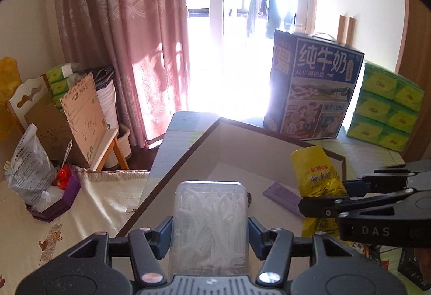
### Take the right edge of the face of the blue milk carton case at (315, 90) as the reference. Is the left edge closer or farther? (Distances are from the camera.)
Closer.

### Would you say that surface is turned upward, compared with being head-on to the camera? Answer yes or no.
No.

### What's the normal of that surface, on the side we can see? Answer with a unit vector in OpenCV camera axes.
[0.18, 0.63, -0.76]

